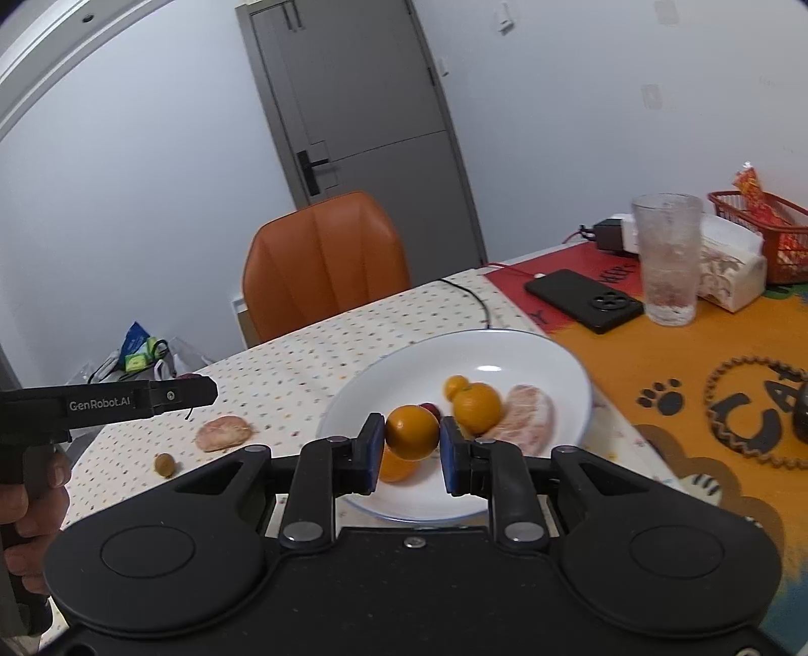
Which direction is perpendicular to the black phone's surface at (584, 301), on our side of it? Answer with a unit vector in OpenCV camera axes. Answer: x=-0.31, y=-0.86, z=-0.42
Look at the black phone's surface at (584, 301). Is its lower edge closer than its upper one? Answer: yep
